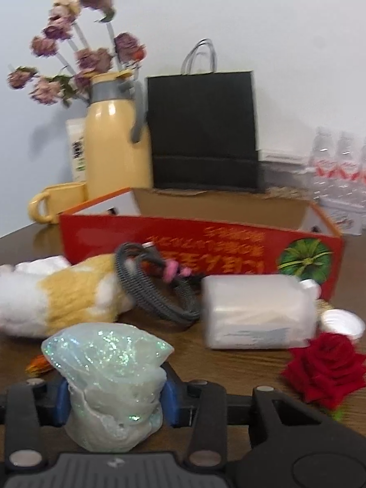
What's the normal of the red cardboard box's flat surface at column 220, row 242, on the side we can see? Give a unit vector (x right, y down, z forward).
(-0.23, 0.34, -0.91)

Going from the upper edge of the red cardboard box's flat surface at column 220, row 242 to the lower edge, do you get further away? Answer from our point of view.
yep

